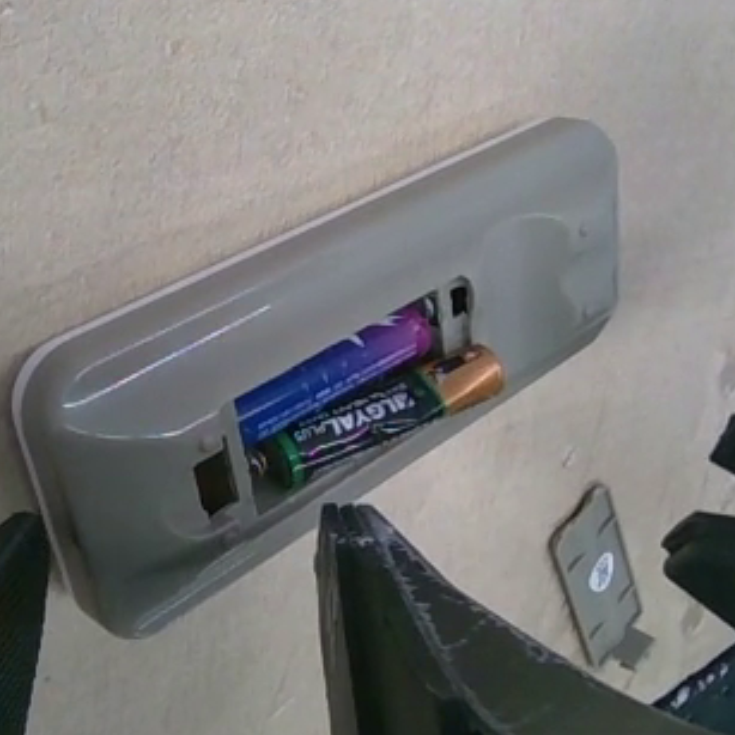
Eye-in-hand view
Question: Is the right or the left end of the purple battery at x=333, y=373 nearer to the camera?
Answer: left

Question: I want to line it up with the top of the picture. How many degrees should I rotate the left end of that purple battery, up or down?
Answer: turn it up by 27°

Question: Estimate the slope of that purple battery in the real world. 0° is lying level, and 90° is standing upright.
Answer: 0°

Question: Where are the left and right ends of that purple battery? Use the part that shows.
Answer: x=236, y=423 and x=432, y=322

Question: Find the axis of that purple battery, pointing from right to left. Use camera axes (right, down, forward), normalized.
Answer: x=-0.70, y=0.37, z=-0.61

